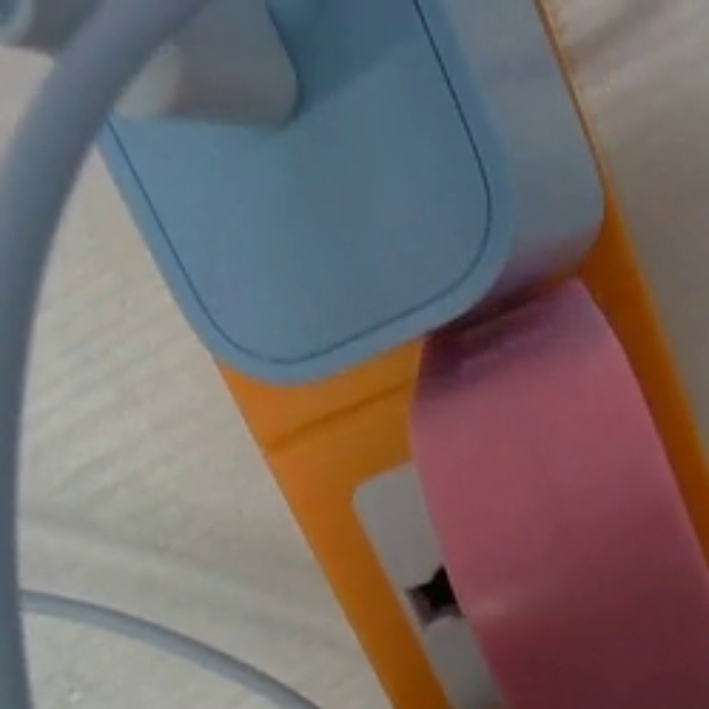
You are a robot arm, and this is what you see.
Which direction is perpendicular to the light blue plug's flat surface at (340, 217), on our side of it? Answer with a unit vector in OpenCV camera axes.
x=-0.29, y=0.19, z=-0.94

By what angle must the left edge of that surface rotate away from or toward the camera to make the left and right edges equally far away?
Turn it 17 degrees toward the camera.

